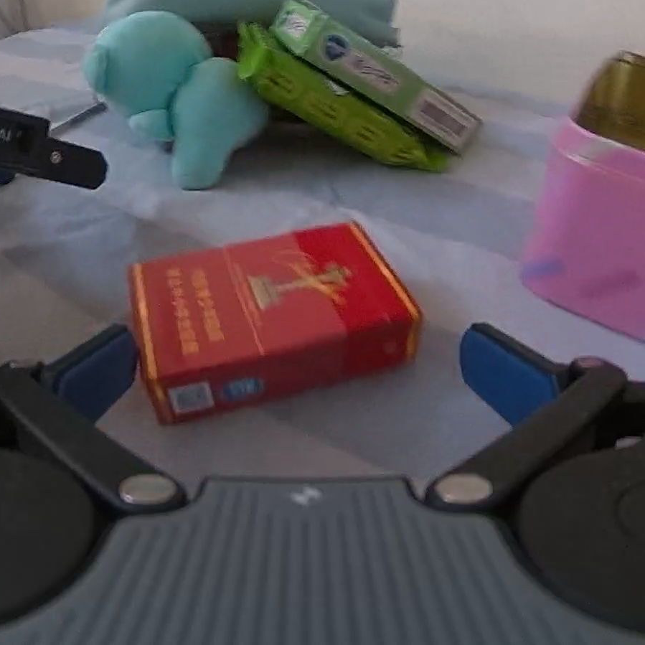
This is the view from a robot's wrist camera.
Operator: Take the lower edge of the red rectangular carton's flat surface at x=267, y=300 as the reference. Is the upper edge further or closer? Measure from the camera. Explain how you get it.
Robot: Normal (right, down, forward): x=0.01, y=-0.72, z=-0.70
Result: further
